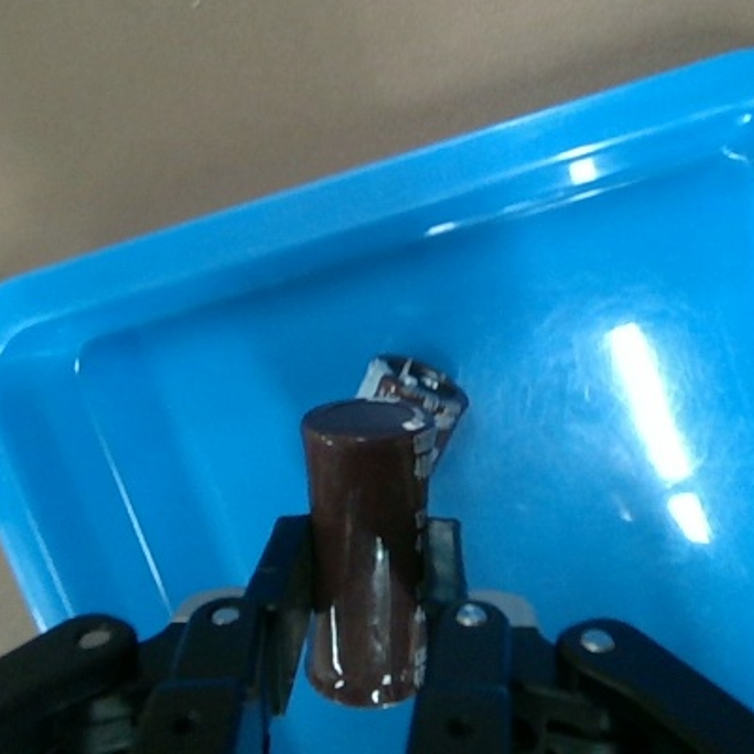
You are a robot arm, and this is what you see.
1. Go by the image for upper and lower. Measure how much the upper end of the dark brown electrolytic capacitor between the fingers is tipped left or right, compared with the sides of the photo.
0°
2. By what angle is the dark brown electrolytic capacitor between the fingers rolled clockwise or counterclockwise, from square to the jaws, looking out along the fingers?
clockwise by 2°
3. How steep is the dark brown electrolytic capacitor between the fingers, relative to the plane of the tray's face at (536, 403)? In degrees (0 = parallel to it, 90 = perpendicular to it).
8°
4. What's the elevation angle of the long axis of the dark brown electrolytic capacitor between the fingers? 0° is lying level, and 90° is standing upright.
7°
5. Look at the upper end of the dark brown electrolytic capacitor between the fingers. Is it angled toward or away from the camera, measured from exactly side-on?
toward
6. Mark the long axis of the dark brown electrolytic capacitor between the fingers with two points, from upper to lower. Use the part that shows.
(371, 399) and (370, 706)
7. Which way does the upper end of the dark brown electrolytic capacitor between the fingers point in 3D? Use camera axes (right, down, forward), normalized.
(0.00, -0.99, -0.16)
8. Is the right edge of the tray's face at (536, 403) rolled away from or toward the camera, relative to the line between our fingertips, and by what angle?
toward by 5°
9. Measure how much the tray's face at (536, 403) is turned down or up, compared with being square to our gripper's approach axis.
down by 6°
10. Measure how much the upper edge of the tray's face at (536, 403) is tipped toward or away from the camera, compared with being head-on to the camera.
toward by 19°
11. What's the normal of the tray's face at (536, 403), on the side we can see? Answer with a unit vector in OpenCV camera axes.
(-0.13, 0.29, -0.95)
